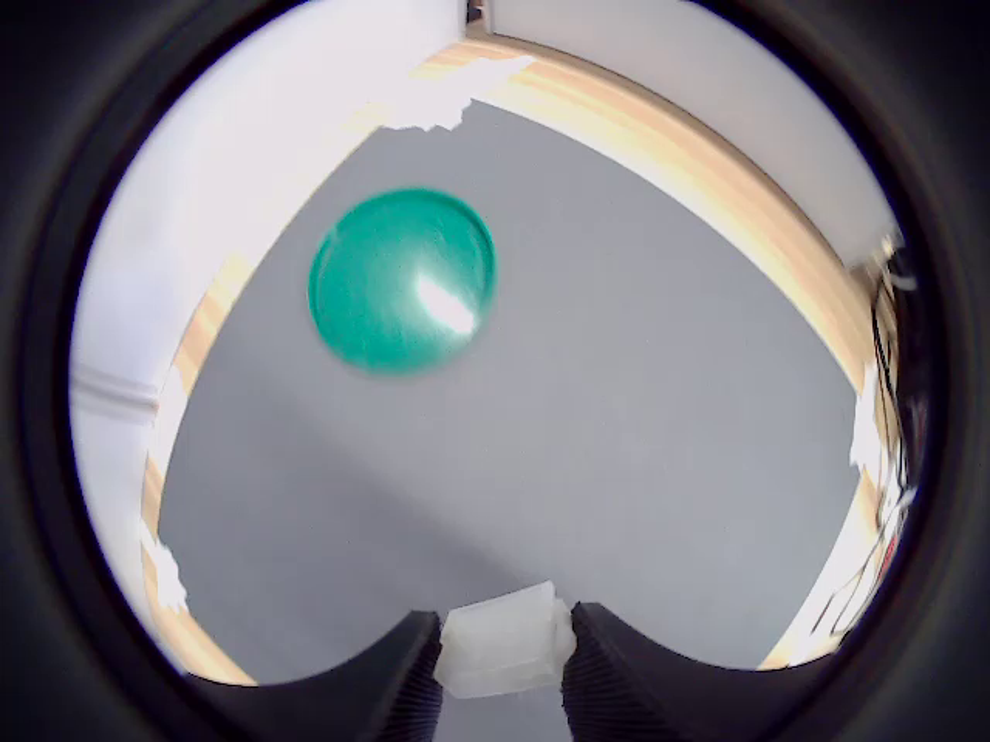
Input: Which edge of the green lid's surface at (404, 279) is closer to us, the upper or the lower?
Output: The lower edge
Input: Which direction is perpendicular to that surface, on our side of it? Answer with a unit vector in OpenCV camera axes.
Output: x=-0.01, y=-0.16, z=-0.99
